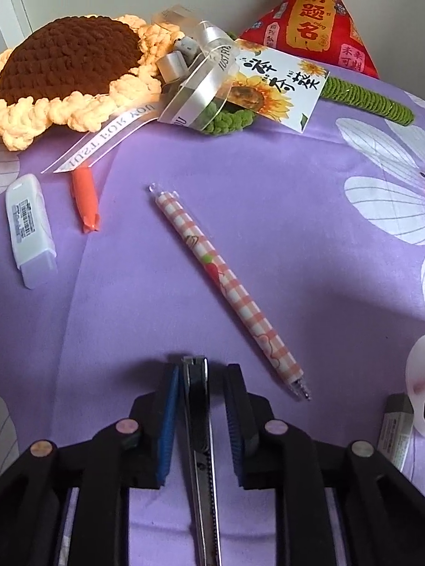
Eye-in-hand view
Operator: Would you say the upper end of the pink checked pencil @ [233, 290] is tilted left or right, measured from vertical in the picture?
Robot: Left.
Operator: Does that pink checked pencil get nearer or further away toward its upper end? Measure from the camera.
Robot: Further away.
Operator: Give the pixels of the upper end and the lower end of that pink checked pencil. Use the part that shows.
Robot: [152, 184] and [309, 399]
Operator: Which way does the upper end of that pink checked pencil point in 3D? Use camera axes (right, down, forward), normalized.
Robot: (-0.56, -0.78, 0.29)
